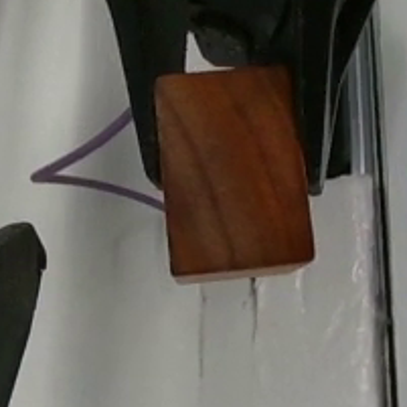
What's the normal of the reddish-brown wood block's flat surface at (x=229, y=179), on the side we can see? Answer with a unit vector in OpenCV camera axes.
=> [-0.06, -0.17, -0.98]
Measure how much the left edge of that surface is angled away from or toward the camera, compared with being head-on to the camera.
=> 1° away
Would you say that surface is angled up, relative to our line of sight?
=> Yes
